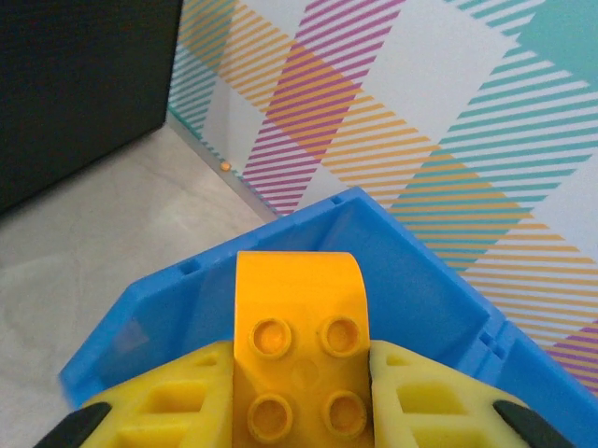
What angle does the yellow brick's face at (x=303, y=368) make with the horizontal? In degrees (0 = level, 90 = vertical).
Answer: 30 degrees
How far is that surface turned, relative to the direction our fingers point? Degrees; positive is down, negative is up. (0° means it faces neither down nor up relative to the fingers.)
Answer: -44
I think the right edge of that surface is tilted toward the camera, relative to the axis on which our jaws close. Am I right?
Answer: No
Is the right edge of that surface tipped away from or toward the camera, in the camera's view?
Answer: Away from the camera
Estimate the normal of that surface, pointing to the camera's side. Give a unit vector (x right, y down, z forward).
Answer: [0.17, -0.31, -0.94]
